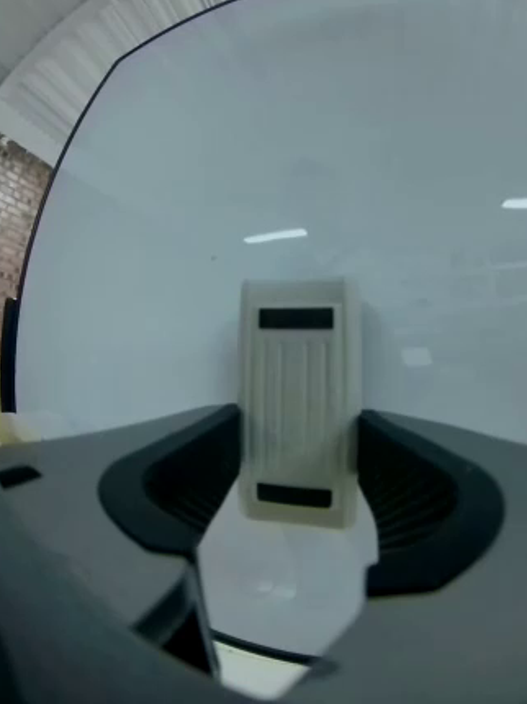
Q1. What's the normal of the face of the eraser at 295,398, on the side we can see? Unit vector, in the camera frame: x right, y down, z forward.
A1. (-0.26, 0.09, -0.96)

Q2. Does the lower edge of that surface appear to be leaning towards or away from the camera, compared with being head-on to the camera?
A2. away

